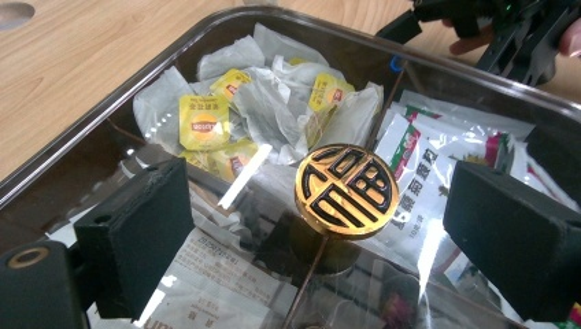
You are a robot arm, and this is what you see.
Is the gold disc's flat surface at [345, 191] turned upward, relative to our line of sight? yes
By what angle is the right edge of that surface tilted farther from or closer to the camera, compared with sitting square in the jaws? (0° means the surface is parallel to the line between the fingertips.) 2 degrees farther from the camera
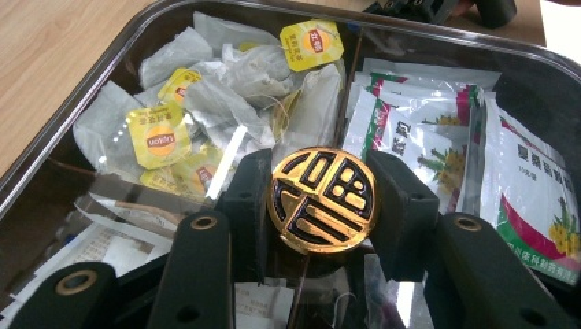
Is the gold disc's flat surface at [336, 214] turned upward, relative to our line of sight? yes
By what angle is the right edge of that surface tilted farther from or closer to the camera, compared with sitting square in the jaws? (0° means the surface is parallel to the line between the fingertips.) 3 degrees closer to the camera
